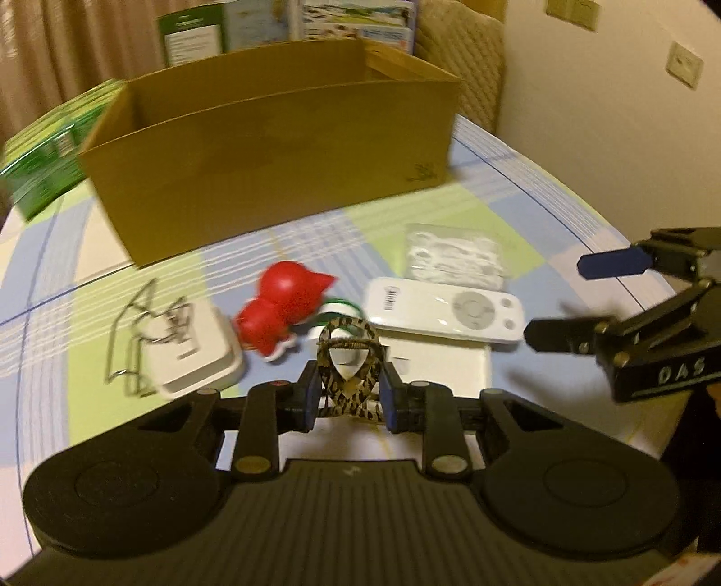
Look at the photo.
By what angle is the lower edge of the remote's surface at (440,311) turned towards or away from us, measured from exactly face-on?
32 degrees towards us.
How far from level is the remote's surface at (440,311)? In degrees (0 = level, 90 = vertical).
4 degrees.
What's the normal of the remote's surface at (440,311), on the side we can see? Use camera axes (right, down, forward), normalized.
(0.02, -0.57, -0.82)
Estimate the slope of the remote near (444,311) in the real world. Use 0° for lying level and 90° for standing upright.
1 degree.
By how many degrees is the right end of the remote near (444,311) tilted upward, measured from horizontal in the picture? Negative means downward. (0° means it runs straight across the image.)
-8
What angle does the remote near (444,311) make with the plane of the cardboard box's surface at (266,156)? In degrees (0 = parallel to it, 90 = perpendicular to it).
33 degrees.
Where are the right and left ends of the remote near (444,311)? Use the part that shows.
(524,322) and (364,299)
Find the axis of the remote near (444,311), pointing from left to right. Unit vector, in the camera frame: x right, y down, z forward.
(0.99, 0.14, -0.08)
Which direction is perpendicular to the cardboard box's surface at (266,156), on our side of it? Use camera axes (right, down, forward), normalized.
(0.41, 0.76, -0.51)
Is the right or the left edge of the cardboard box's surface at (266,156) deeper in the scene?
The right edge.
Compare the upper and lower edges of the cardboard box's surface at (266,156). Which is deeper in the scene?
The lower edge.
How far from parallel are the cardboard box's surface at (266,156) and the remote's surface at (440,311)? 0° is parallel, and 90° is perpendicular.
90 degrees.
